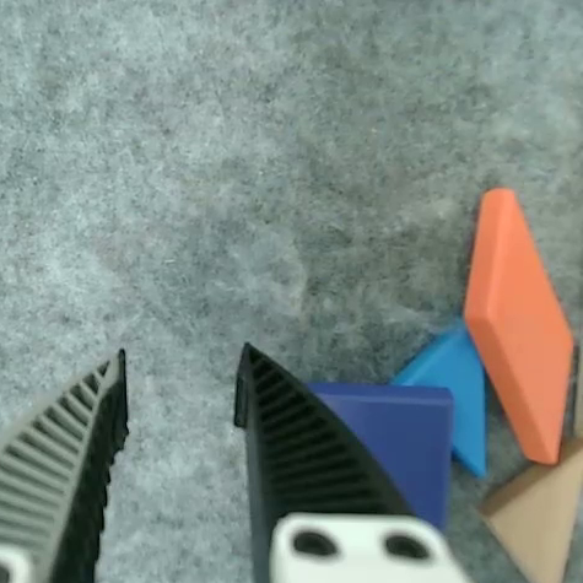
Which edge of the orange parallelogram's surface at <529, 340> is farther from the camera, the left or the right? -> the right edge
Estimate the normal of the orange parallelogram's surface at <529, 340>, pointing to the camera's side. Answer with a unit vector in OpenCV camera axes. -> [0.63, 0.03, -0.78]
